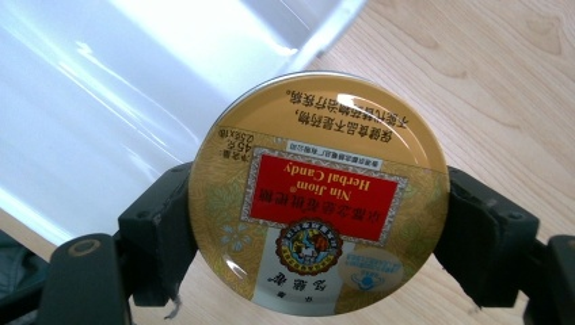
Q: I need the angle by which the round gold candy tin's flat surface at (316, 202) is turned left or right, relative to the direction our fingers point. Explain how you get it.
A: Normal (right, down, forward): (0.00, 0.30, -0.95)
Fingers: (-0.01, -0.31, 0.95)
Result: 0°
